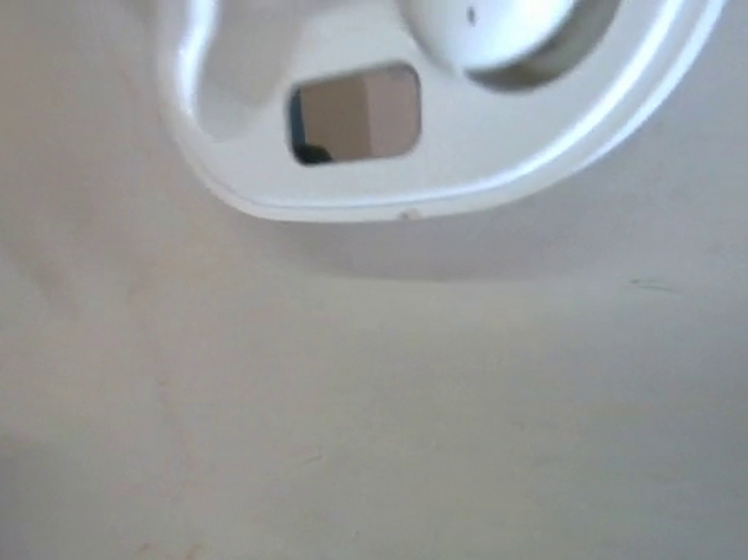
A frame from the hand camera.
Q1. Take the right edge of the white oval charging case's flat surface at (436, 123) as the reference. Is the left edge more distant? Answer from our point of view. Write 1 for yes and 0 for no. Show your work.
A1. Normal (right, down, forward): [-0.48, 0.21, -0.85]
Result: 1

